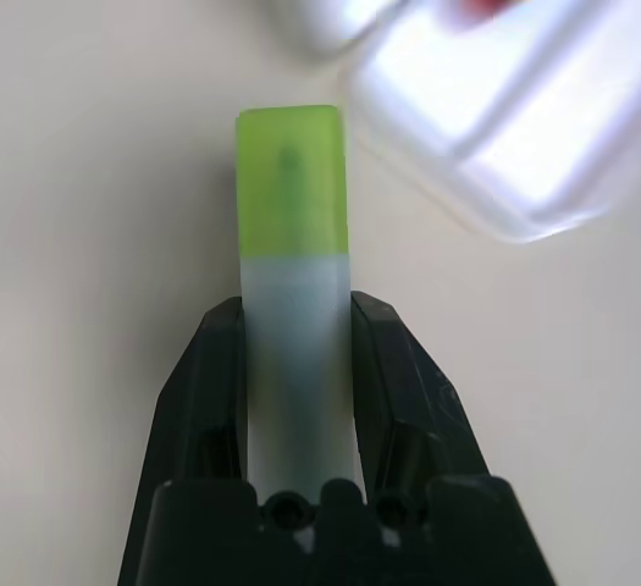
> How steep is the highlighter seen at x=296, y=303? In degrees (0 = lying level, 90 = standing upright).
5°
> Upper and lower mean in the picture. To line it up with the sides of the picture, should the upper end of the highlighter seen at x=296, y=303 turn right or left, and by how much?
turn it right by 3°
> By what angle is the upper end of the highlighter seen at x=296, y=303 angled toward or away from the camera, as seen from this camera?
toward by 3°
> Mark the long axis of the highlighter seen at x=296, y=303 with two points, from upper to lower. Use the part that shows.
x=287, y=107 and x=304, y=502
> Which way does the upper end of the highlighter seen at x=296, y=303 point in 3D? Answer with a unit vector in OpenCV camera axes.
(-0.04, -1.00, -0.02)
